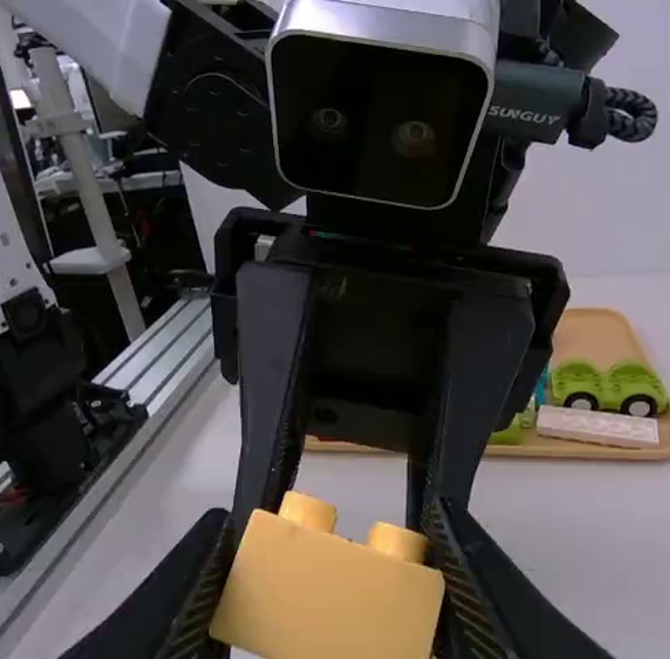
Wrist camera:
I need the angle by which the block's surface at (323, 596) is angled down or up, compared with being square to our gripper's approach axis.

42 degrees up.

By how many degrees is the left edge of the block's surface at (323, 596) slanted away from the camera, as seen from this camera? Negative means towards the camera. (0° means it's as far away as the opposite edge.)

3

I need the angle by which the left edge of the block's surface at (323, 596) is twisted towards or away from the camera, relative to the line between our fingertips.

1 degree away.

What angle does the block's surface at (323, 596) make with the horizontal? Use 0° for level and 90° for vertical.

46 degrees.

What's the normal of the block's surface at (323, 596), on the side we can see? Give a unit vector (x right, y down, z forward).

[-0.03, -0.29, -0.96]

